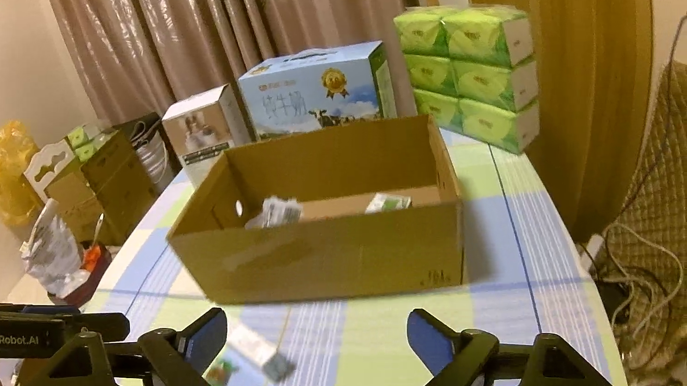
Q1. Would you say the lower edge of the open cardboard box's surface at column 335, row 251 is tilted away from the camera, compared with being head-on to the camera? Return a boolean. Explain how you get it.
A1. Normal (right, down, forward): x=-0.06, y=0.59, z=-0.81
Result: true

